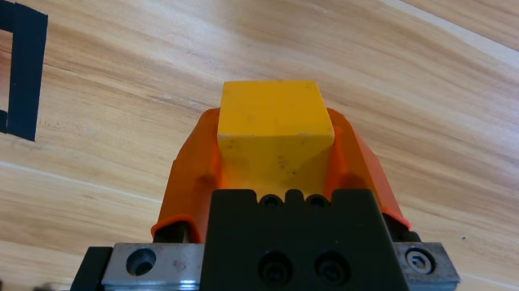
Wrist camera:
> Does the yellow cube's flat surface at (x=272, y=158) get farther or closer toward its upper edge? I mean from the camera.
Closer.
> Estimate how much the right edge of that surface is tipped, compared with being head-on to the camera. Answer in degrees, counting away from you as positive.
3
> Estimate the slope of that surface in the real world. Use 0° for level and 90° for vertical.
9°.
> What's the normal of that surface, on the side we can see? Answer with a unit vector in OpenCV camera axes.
[0.01, 0.68, -0.73]
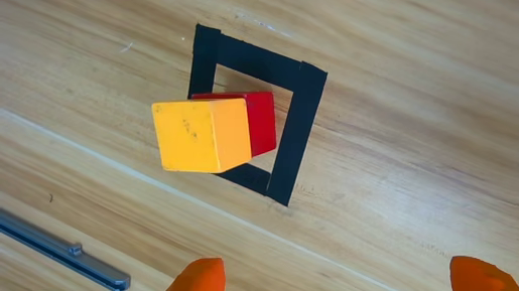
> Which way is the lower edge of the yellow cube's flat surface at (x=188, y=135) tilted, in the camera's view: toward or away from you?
Away from me.
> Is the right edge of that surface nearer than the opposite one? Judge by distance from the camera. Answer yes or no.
Yes.
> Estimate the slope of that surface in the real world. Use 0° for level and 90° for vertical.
1°.
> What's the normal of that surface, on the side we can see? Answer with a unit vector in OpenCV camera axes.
[-0.47, 0.17, -0.87]
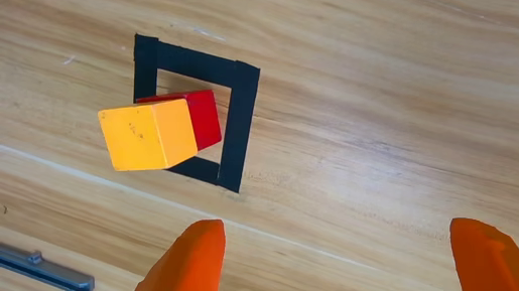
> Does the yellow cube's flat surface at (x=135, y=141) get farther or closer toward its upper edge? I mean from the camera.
Closer.
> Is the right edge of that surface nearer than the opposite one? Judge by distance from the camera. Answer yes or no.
Yes.
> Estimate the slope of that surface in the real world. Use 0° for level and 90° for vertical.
1°.
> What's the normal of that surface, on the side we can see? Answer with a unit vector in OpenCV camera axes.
[-0.37, 0.23, -0.90]
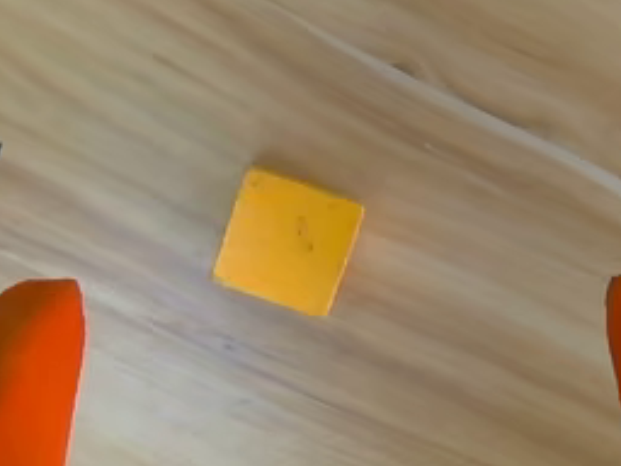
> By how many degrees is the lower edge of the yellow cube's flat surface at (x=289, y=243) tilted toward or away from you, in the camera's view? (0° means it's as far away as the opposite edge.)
8° away from me.
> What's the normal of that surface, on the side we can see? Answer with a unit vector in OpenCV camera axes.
[0.02, 0.12, -0.99]
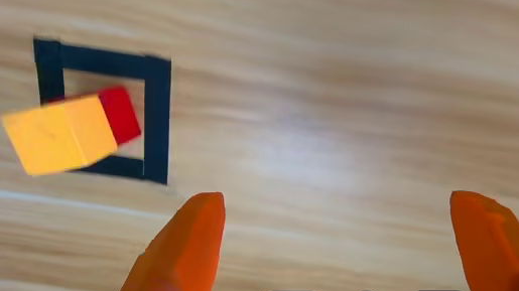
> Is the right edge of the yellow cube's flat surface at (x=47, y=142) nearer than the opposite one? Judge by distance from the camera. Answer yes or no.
Yes.
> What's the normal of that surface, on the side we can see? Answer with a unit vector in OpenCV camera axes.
[-0.17, 0.26, -0.95]
